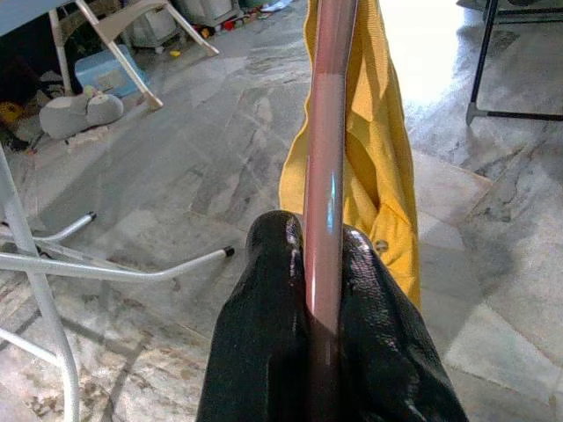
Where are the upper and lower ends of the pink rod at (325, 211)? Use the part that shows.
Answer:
(329, 0) and (319, 421)
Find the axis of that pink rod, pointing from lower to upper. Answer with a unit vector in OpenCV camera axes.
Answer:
[0.07, -0.93, 0.36]
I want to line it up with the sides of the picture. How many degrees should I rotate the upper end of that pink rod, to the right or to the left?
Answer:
turn it left by 1°
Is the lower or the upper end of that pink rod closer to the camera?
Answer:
lower
